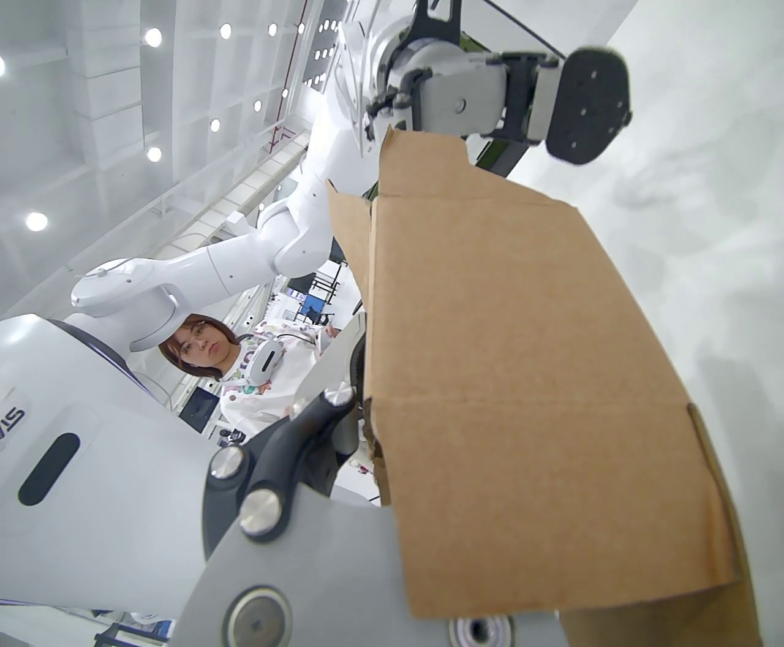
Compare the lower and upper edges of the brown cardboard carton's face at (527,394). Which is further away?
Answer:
The upper edge
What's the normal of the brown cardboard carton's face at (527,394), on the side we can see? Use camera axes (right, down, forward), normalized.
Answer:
x=0.04, y=-0.55, z=-0.83
